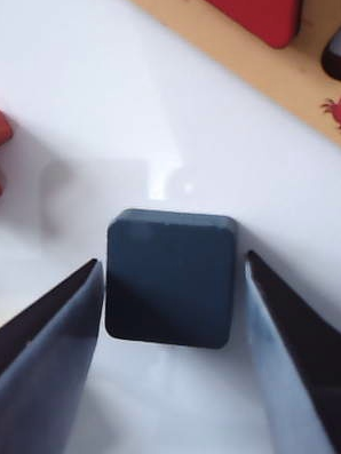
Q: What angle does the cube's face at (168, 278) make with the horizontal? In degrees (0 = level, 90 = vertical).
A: 6 degrees
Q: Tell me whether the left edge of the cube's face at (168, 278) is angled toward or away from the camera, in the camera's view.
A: away
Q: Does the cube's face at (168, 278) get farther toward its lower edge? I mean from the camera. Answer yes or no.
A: yes
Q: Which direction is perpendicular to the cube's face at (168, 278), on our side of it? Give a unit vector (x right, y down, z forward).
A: x=-0.16, y=0.25, z=-0.96
